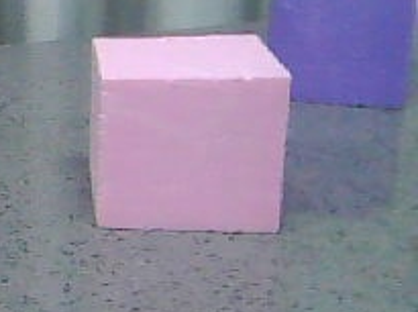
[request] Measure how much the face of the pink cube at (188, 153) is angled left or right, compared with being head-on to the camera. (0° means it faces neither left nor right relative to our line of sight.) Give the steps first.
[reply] Normal (right, down, forward): [0.12, 0.34, -0.93]
Result: 6 degrees right
